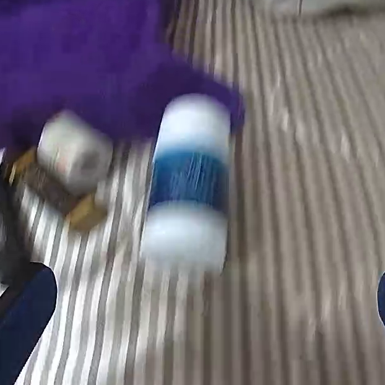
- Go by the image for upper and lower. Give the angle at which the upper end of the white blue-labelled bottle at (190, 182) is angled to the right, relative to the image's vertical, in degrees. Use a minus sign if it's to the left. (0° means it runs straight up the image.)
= 5
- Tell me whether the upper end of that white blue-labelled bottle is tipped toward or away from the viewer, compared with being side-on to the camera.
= away
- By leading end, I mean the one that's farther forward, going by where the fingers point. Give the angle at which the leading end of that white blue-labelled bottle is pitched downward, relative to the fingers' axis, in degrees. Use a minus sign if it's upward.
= -40
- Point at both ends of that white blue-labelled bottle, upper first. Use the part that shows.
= (198, 95) and (184, 269)
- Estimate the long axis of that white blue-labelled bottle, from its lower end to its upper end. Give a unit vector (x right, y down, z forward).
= x=0.07, y=-0.87, z=0.49
